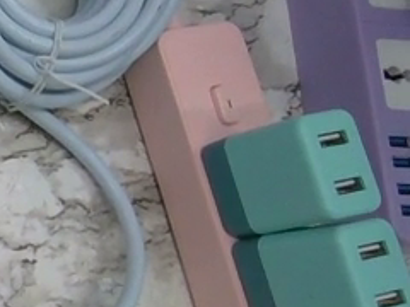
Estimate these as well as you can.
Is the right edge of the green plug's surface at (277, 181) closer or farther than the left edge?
Closer
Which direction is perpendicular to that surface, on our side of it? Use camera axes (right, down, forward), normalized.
x=-0.67, y=0.12, z=-0.73
